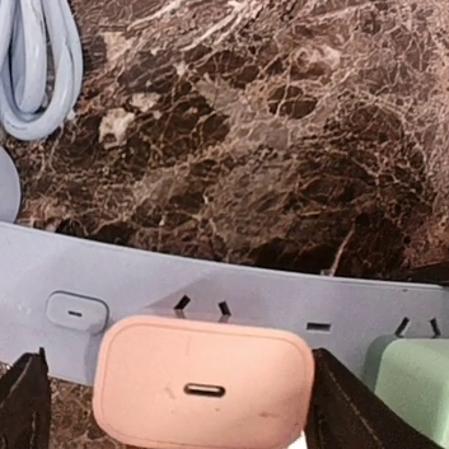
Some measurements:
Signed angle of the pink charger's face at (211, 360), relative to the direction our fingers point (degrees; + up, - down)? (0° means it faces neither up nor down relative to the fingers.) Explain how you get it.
Normal (right, down, forward): x=0.13, y=-0.12, z=-0.98
Fingers: x=-0.10, y=-0.56, z=0.82
Result: 41
